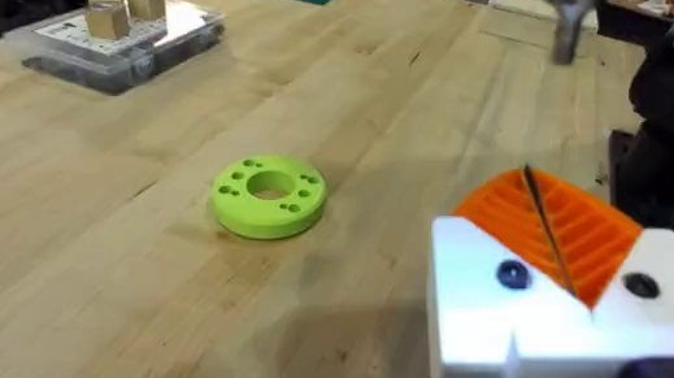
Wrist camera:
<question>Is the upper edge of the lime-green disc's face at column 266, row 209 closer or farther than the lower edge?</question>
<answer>Farther.</answer>
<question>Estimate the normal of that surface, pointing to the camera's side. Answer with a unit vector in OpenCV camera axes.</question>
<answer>(0.07, -0.76, -0.65)</answer>
